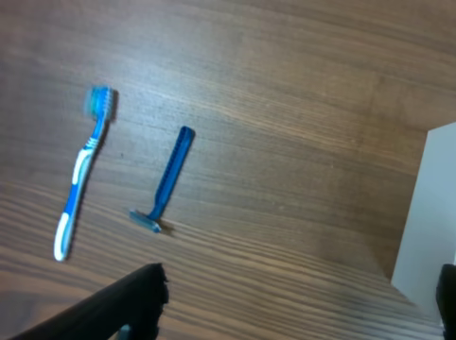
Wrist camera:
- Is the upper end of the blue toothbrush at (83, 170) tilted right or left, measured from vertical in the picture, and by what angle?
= Right by 17 degrees.
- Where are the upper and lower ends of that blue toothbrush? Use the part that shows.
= (109, 87) and (54, 260)
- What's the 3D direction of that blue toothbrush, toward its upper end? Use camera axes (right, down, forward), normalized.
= (0.27, -0.96, -0.01)
